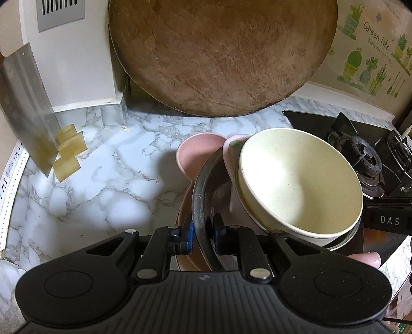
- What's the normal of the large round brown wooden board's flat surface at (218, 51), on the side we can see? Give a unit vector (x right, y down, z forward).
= (0.25, 0.81, -0.53)
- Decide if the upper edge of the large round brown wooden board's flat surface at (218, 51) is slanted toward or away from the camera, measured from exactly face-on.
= Toward
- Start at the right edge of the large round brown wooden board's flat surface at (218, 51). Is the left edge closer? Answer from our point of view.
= Yep
